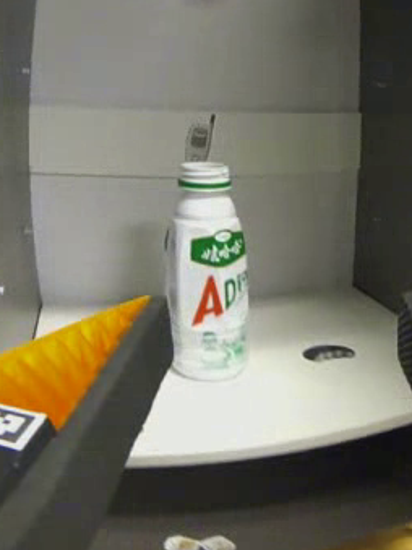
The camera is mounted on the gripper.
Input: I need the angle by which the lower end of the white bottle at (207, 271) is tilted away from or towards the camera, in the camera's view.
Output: 18 deg away from the camera.
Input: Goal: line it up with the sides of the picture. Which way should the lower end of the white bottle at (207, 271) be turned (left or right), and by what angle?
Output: Turn it 3 deg left.
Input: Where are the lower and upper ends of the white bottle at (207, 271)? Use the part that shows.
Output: (214, 379) and (203, 163)
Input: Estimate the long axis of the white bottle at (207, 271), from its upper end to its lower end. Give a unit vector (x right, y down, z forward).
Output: [0.03, 0.95, 0.30]
